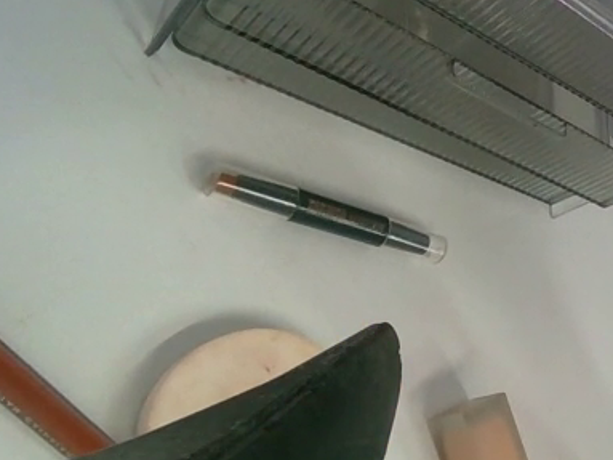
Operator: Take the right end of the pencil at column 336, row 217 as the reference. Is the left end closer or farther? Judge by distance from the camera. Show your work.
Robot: Ends: left column 214, row 178; right column 446, row 251
Axis, right to left (right, down, forward): [-0.89, -0.28, -0.36]
Result: closer
